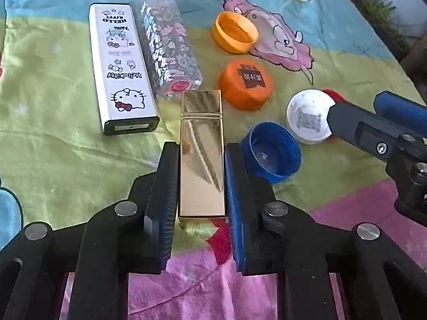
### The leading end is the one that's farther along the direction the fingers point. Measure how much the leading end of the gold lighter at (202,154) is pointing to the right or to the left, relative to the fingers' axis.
1° to the left

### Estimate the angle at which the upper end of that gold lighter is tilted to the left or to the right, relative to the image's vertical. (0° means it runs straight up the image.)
1° to the left

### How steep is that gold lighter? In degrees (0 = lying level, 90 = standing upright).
0°

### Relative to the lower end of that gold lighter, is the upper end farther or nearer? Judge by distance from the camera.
farther

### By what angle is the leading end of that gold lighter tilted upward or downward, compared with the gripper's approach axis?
32° upward

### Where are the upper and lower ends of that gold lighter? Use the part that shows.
(200,90) and (203,217)

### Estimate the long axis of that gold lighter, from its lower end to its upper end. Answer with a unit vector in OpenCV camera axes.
[-0.04, -0.90, 0.44]

